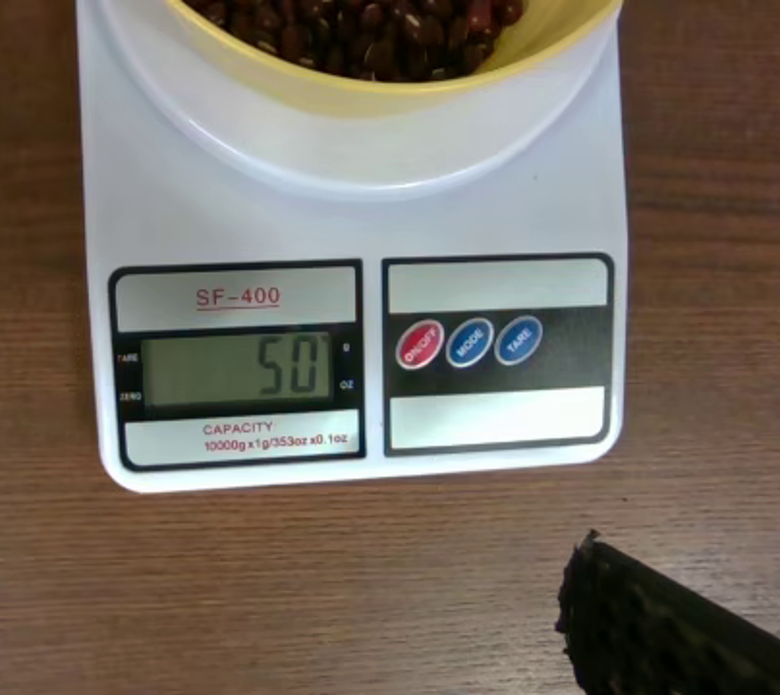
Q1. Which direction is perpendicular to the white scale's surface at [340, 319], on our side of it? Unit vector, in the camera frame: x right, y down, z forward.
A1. (0.26, 0.09, -0.96)

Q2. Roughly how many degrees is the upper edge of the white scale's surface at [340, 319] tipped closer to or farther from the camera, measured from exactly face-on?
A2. 3° closer to the camera

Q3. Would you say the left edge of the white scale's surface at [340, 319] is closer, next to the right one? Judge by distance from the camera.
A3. Yes

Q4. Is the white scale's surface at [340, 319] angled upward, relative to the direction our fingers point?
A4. Yes

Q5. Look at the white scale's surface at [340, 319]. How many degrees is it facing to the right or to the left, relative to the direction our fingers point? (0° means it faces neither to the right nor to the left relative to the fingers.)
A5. 6° to the right

